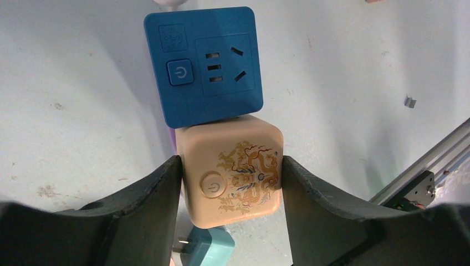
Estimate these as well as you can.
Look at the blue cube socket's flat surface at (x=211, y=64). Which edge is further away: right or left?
The right edge
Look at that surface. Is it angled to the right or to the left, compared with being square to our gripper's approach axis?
Right
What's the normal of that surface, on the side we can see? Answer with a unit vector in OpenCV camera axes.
(0.34, 0.25, -0.91)
